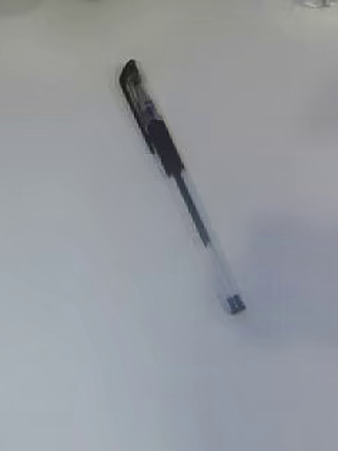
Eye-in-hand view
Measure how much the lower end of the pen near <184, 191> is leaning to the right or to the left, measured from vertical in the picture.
25° right

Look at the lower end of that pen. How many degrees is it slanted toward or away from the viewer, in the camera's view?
15° toward

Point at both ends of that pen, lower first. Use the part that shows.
<241, 310> and <123, 64>

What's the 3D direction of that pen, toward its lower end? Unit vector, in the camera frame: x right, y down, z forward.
x=0.42, y=0.88, z=-0.22

